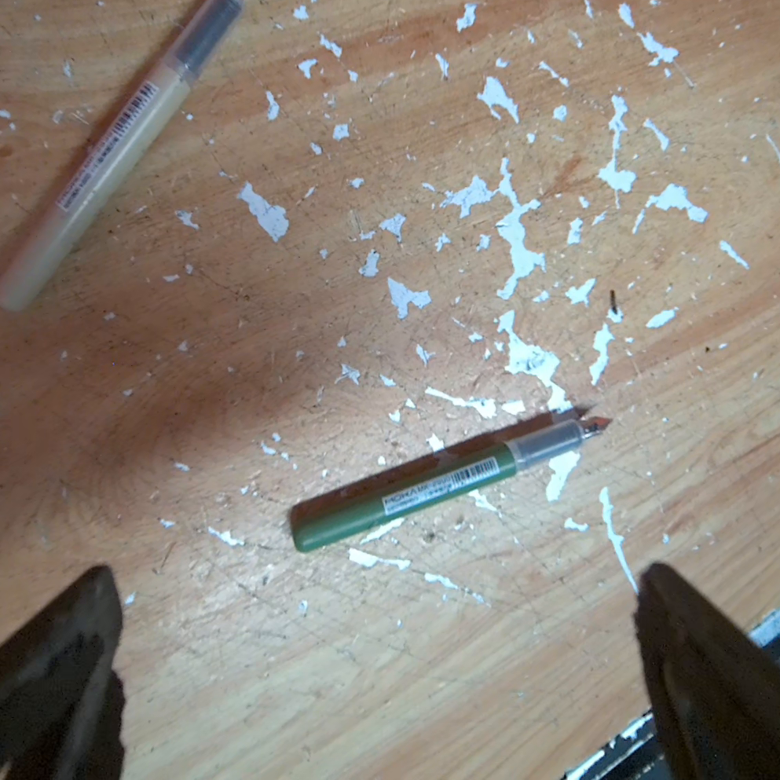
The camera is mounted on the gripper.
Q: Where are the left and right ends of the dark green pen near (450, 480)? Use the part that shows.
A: (294, 540) and (608, 419)
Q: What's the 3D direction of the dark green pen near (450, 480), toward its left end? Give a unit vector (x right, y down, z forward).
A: (-0.93, 0.28, -0.25)
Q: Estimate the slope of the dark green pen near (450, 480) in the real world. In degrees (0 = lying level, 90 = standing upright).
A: 0°.
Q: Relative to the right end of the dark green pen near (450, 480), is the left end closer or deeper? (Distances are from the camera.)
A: Closer.
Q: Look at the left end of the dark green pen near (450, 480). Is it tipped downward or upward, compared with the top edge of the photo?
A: Down.
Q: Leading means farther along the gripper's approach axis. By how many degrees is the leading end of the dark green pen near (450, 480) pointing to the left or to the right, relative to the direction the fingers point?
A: Right by 70°.
